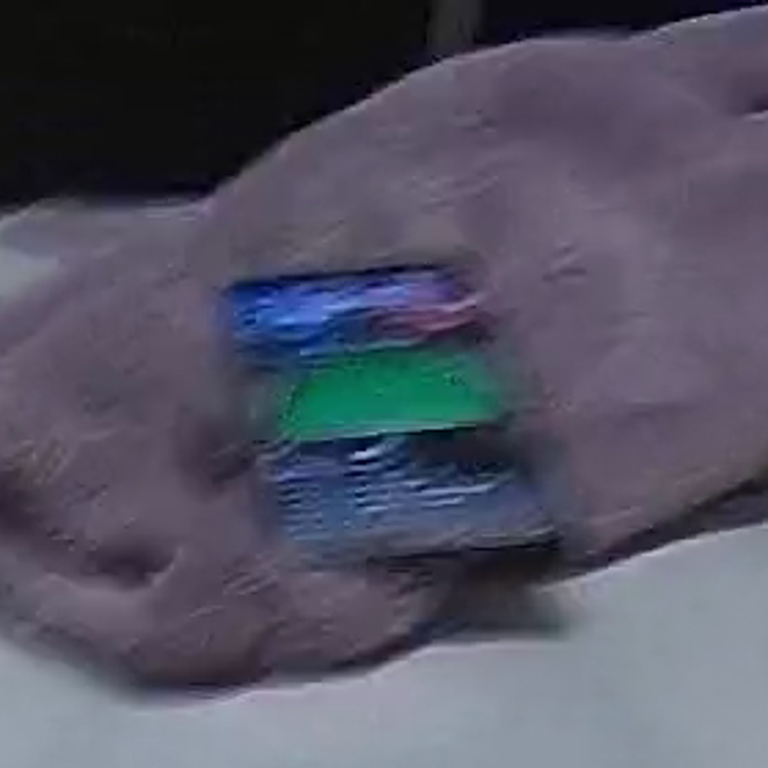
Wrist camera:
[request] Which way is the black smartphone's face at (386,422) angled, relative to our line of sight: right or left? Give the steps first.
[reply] Normal (right, down, forward): [0.14, -0.82, -0.56]
Result: right
